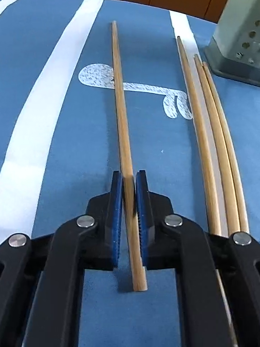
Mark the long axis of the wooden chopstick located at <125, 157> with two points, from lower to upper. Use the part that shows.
<139, 291> and <113, 21>

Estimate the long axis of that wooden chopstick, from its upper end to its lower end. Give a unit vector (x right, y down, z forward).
[0.09, 0.90, -0.42]

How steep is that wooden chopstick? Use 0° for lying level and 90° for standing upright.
0°

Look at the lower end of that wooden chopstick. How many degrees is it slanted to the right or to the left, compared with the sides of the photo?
5° right

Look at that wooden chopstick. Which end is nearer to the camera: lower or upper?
lower

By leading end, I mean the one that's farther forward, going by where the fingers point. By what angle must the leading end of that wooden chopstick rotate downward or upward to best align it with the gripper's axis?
turn it 36° down

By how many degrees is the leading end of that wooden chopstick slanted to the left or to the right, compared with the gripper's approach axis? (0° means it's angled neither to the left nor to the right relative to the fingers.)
6° left

